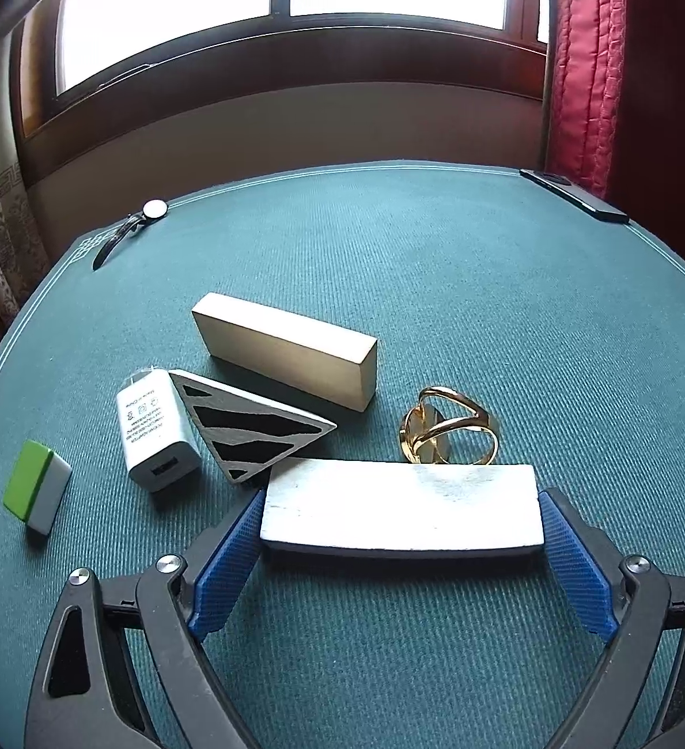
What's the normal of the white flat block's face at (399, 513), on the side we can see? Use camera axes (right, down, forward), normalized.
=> [-0.08, -0.64, -0.76]
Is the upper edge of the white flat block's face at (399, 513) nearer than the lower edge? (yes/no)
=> No
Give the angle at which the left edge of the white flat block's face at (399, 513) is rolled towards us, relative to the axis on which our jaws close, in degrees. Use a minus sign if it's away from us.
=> 2
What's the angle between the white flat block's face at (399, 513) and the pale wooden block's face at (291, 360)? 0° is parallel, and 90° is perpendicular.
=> 87°
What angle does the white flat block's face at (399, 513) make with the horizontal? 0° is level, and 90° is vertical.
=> 2°
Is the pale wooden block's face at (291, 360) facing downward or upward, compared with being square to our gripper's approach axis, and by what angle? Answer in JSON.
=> {"direction": "down", "degrees": 34}
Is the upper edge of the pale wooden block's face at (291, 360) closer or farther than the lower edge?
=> Closer
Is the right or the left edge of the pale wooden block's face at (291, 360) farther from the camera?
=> Left
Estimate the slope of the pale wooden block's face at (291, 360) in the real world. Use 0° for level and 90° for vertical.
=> 89°
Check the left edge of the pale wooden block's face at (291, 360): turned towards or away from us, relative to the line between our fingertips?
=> Away
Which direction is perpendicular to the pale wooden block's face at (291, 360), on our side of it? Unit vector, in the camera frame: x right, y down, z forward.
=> [-0.47, 0.67, -0.58]
